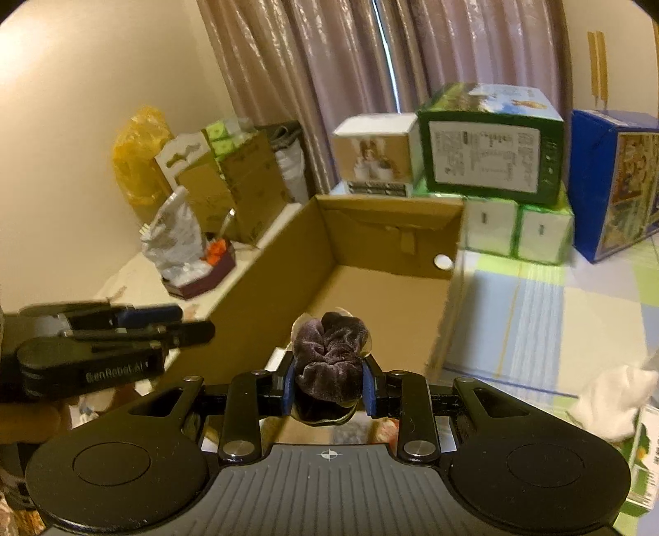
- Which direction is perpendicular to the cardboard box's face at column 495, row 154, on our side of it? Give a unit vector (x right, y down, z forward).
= (-0.47, 0.63, -0.61)
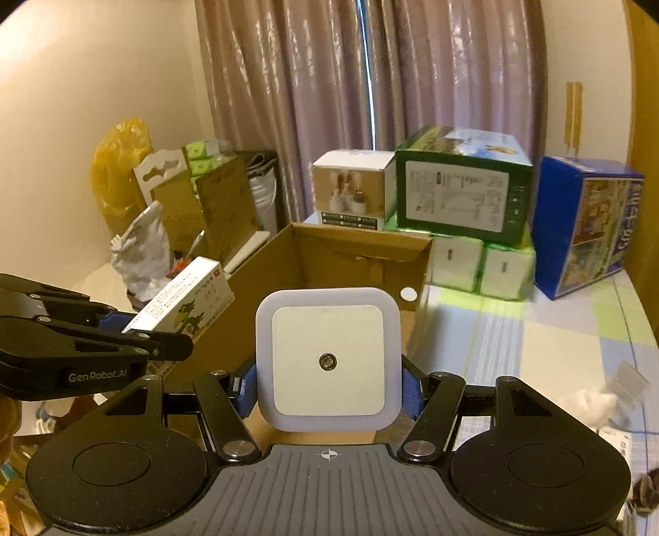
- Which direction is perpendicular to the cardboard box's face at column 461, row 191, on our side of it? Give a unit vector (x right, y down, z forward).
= (-0.44, 0.52, -0.74)
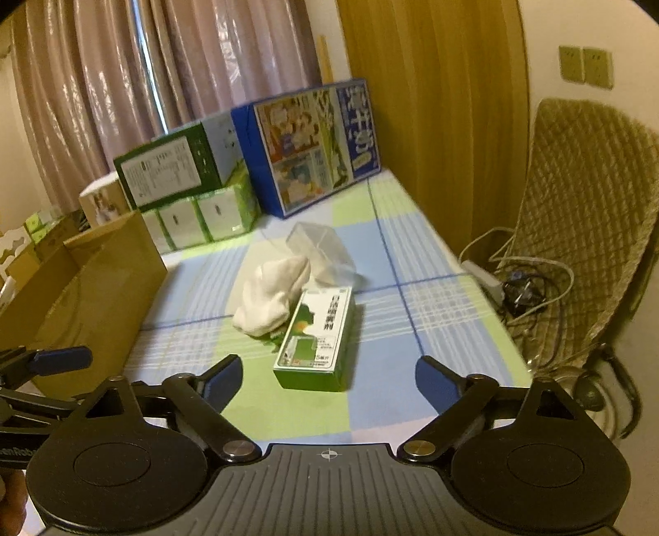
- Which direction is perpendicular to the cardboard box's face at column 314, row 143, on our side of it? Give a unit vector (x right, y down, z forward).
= (0.63, 0.32, -0.70)
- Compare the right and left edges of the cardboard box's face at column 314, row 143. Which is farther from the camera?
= Right
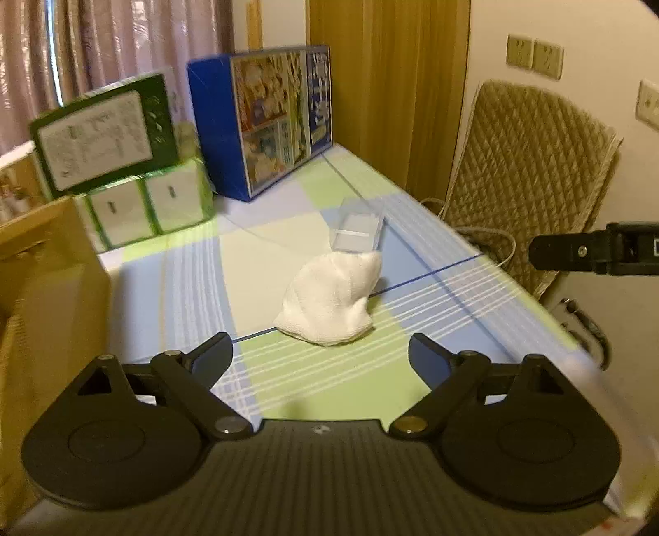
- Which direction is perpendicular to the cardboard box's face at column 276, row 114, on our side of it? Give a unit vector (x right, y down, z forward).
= (0.88, 0.30, -0.36)
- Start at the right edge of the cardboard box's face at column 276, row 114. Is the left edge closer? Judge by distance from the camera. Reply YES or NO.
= YES
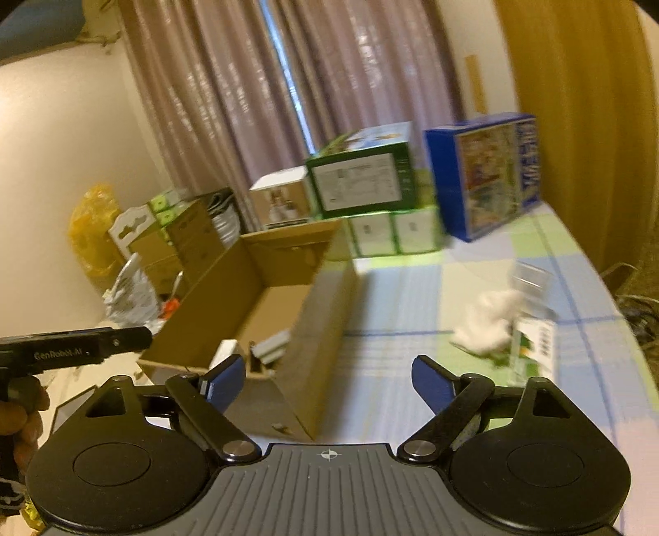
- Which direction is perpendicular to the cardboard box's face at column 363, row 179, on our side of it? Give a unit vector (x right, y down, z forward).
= (-0.27, 0.55, -0.79)
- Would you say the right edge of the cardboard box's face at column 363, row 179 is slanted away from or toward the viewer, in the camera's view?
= Toward
